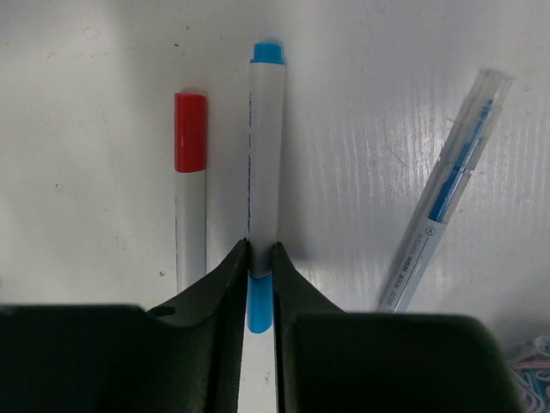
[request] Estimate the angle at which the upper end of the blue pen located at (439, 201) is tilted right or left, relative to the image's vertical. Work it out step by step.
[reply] Ends: upper (498, 70); lower (387, 314)
Result: 24 degrees right.
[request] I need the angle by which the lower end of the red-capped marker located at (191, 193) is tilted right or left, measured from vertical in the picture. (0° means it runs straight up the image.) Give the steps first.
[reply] Ends: lower (191, 291); upper (190, 93)
Result: 0 degrees.
